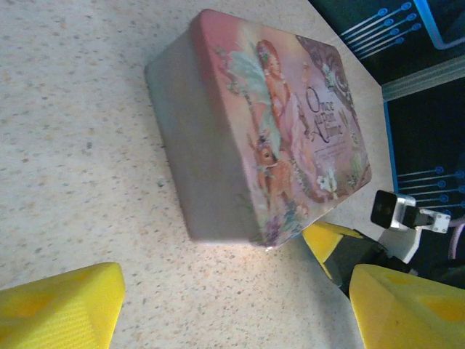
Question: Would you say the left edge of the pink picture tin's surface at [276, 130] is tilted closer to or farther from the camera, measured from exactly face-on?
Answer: Closer.

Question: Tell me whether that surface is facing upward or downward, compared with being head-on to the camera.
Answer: Up.

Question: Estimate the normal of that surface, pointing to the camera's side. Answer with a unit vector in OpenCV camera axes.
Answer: (0.70, -0.17, -0.70)

